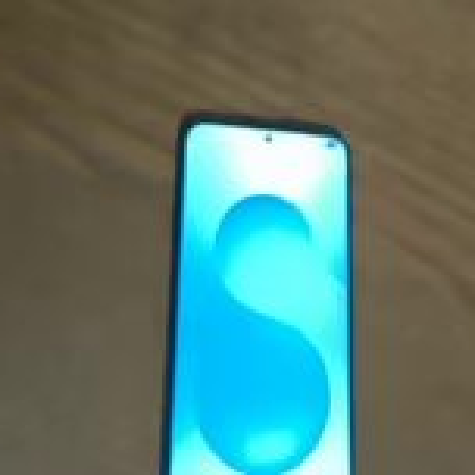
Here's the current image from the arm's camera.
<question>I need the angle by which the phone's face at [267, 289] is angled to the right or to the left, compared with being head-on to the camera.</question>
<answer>21 degrees right</answer>
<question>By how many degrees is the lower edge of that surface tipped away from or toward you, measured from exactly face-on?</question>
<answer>3 degrees toward</answer>
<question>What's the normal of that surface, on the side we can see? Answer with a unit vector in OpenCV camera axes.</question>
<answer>[0.34, -0.09, -0.94]</answer>
